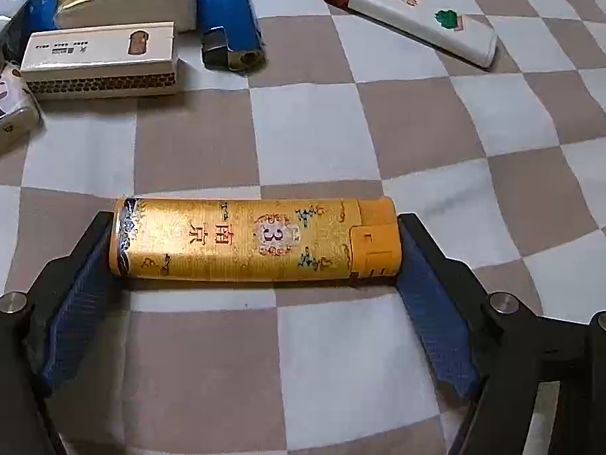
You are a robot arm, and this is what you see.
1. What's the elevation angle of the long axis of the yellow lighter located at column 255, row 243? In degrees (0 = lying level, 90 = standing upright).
0 degrees
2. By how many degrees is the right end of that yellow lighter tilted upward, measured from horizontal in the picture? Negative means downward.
-1
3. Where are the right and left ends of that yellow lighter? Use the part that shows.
column 400, row 239 and column 109, row 235
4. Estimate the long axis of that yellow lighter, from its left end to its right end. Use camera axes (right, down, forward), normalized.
(0.99, 0.00, 0.11)
